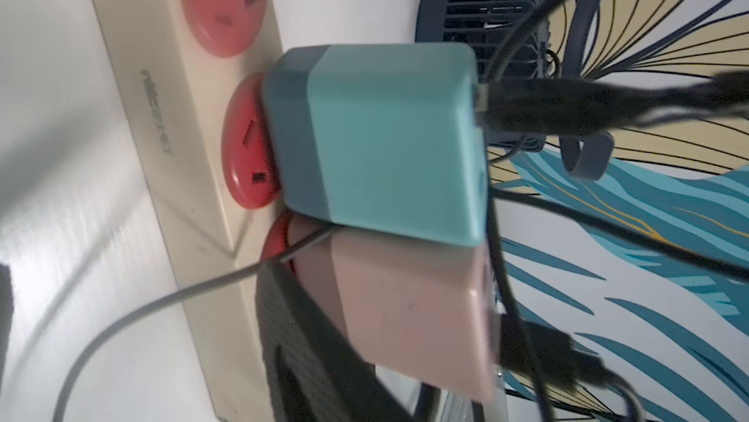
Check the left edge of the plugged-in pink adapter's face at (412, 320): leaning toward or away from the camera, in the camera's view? away from the camera
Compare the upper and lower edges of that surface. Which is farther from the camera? the lower edge
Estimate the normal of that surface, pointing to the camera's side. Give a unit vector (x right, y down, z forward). [-0.22, 0.60, -0.77]
